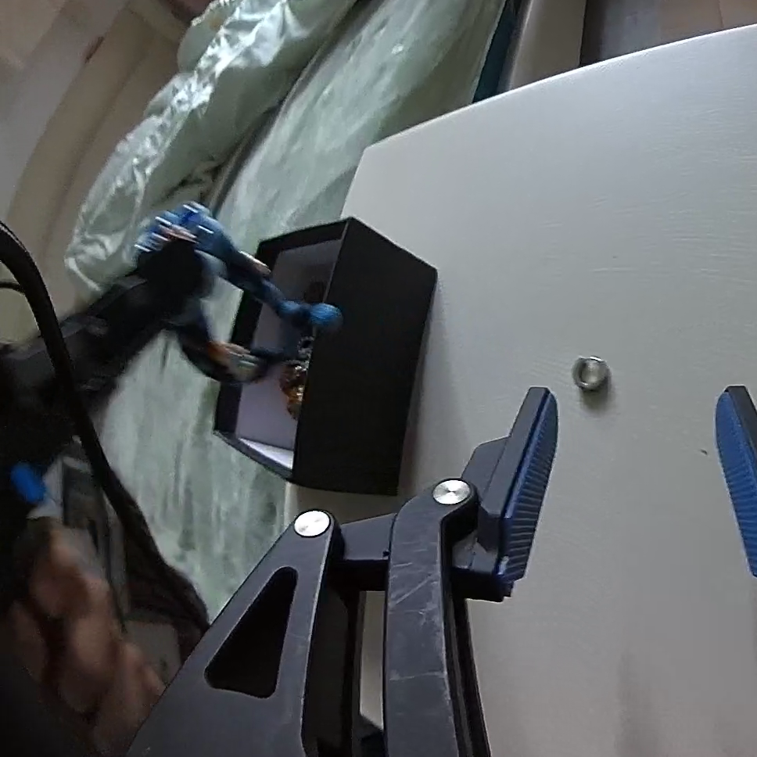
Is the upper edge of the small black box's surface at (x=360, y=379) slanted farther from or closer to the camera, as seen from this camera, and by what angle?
Closer by 6 deg
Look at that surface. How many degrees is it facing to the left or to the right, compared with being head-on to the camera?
Right by 36 deg
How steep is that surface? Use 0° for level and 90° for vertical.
88 deg
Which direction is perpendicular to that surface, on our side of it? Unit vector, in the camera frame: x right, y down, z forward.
x=0.62, y=0.07, z=-0.78
